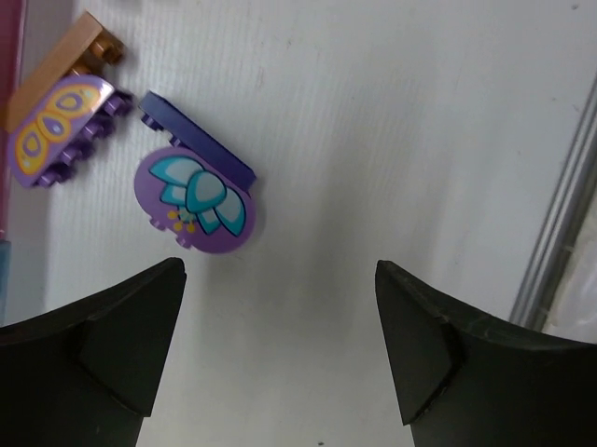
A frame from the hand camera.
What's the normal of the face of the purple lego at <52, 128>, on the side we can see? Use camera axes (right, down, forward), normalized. [0.20, 0.24, -0.95]
